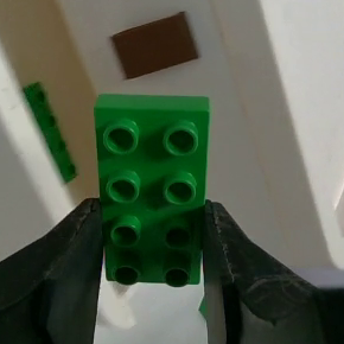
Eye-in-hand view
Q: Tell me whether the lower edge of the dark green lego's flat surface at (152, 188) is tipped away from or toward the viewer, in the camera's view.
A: Away
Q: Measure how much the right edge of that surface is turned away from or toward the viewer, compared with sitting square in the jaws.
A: Away by 1 degree
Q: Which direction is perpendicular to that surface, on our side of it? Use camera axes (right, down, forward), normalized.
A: x=0.02, y=0.48, z=-0.88
